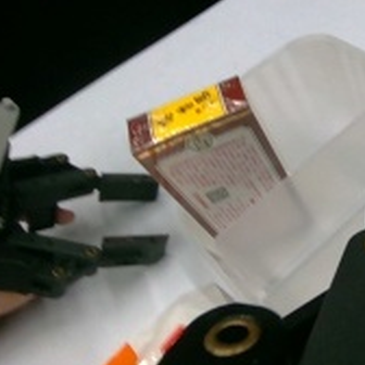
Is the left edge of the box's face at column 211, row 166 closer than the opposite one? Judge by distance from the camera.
Yes
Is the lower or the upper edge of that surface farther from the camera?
Lower
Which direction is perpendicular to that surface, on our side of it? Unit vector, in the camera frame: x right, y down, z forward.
x=0.16, y=0.74, z=-0.65
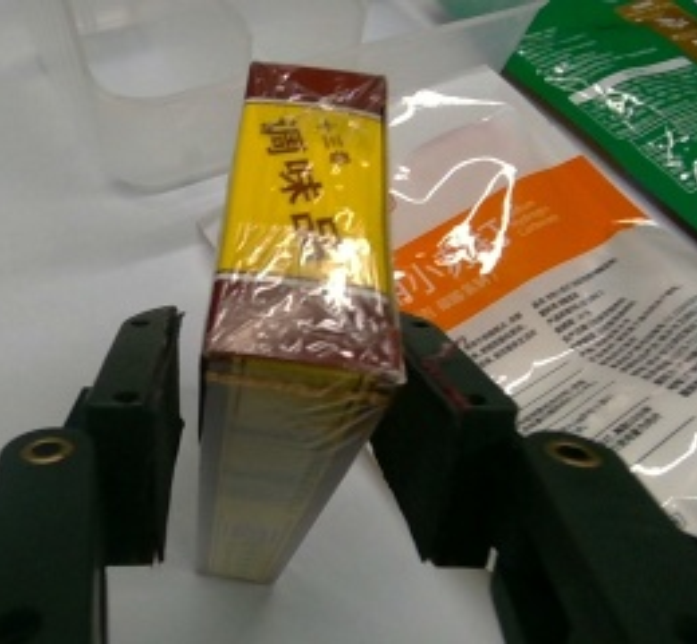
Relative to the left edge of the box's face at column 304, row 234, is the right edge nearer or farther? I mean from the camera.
Farther
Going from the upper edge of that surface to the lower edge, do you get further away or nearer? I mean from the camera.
Nearer
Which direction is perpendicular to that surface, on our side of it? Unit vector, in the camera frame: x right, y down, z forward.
x=0.25, y=-0.52, z=-0.82
